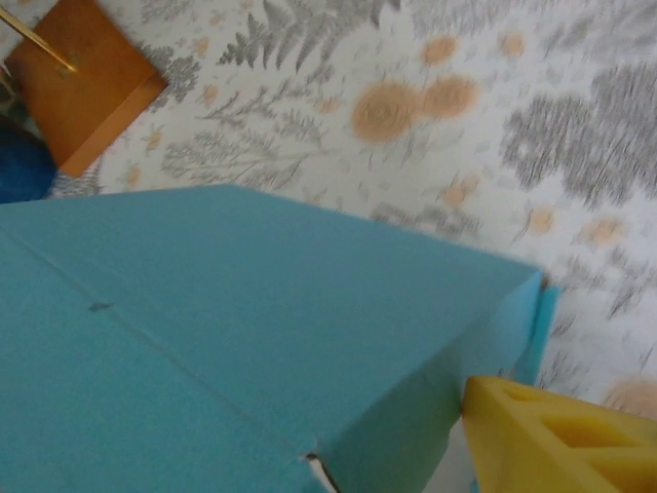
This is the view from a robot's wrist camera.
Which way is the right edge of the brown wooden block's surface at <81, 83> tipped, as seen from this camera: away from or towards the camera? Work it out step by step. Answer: Normal (right, down, forward): x=-0.35, y=-0.29, z=-0.89
Result: Towards the camera
